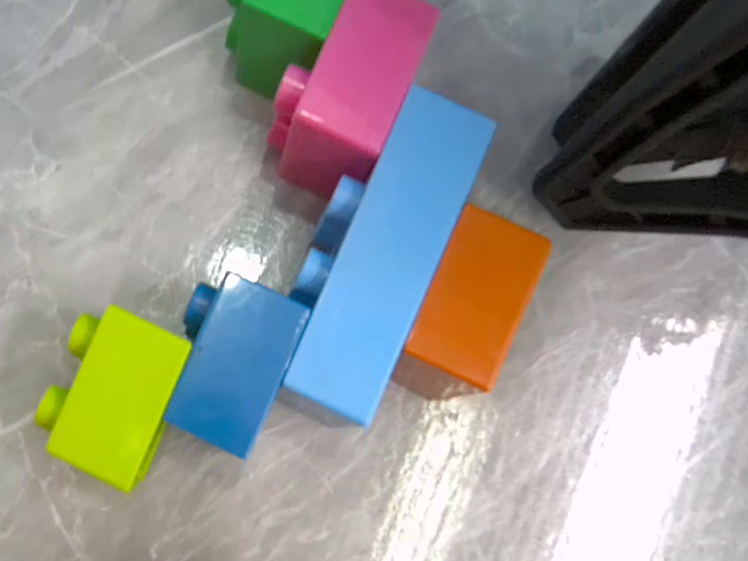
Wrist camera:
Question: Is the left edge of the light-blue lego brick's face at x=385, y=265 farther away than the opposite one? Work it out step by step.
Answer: Normal (right, down, forward): (0.22, -0.22, -0.95)
Result: No.

